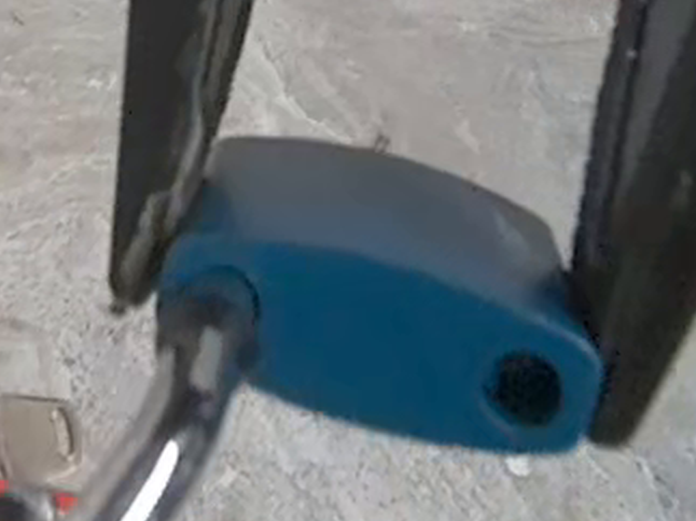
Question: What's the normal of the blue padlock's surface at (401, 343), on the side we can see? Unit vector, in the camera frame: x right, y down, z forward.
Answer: x=-0.01, y=0.41, z=-0.91

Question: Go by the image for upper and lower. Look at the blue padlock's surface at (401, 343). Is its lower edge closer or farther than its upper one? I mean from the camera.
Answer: farther

